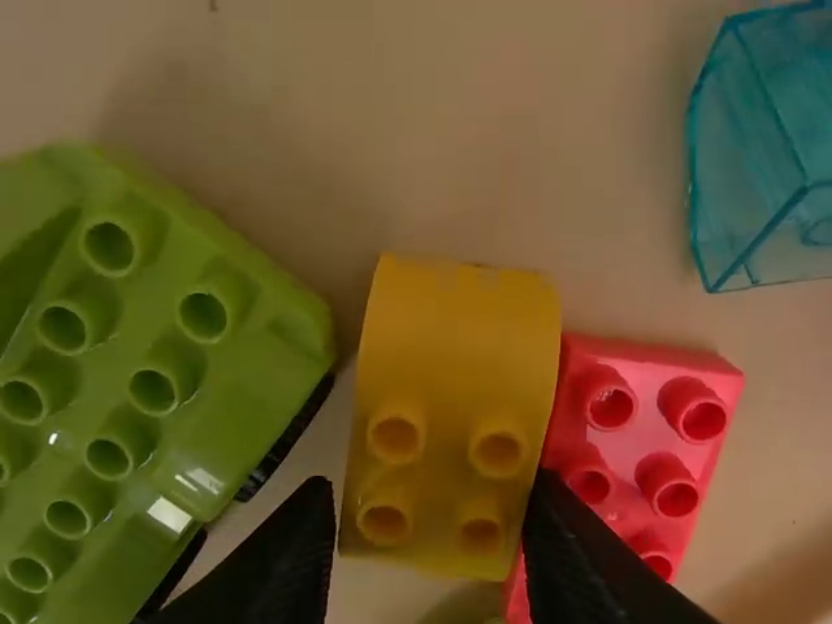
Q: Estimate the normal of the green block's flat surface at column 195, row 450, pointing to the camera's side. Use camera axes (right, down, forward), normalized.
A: x=-0.08, y=0.23, z=-0.97
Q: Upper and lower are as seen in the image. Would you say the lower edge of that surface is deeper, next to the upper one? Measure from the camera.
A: yes
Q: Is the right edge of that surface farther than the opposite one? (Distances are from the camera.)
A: no
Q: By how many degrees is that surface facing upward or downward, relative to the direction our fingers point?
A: up by 12 degrees
